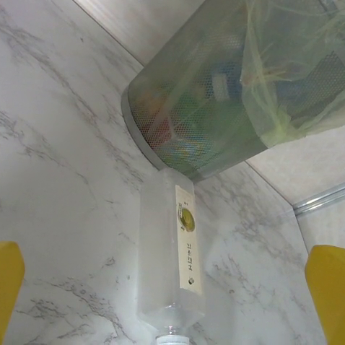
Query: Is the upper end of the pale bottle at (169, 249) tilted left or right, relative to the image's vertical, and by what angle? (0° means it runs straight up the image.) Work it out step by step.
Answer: Ends: upper (166, 168); lower (172, 343)
Result: left by 2°
